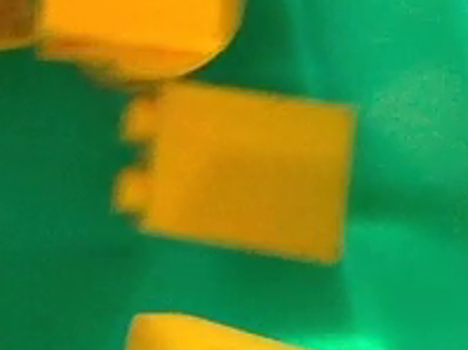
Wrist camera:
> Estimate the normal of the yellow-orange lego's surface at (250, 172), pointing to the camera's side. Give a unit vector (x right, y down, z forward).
(0.21, 0.02, -0.98)
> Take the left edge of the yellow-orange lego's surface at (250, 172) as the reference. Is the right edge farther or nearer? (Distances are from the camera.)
farther
